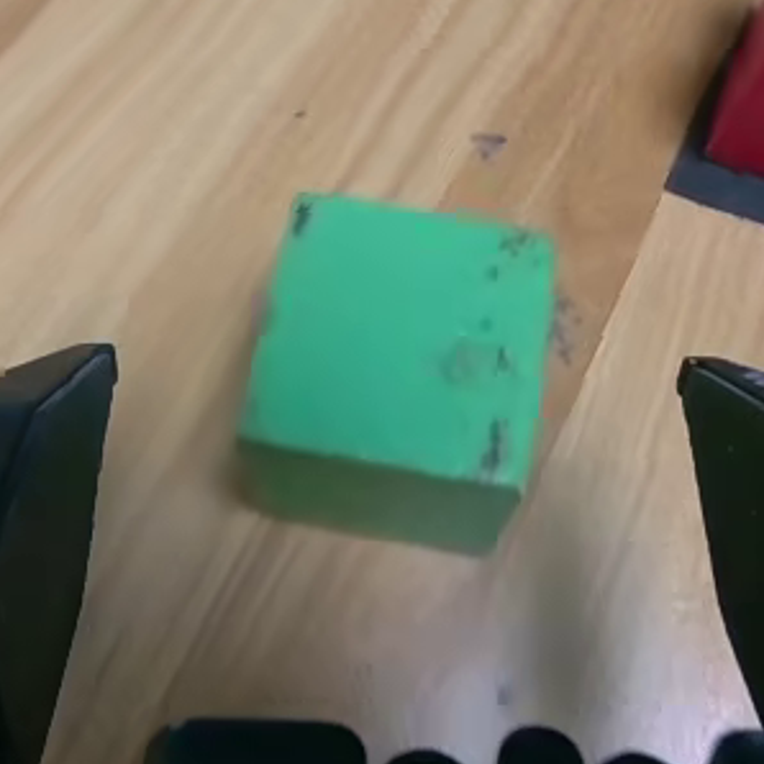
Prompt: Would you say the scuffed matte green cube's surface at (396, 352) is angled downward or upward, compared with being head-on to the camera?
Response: Up

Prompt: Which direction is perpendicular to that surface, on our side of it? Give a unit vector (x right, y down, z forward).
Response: [0.00, -0.40, -0.92]

